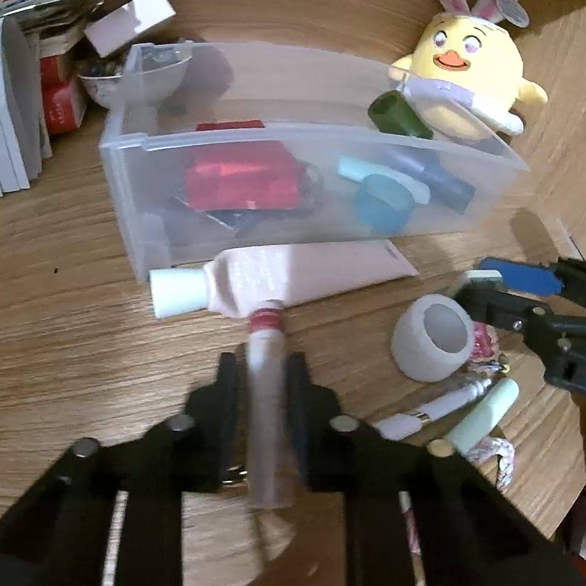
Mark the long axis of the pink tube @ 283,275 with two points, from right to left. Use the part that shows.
414,256 and 151,295
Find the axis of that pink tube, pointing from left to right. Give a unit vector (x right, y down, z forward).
[0.90, -0.16, 0.41]
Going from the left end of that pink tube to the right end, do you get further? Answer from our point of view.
Yep.
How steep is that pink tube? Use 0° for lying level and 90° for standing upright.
4°.
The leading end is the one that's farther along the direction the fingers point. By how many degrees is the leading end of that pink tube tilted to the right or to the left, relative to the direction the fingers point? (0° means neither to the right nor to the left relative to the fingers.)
70° right.
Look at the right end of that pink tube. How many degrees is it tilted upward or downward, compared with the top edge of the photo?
9° up.
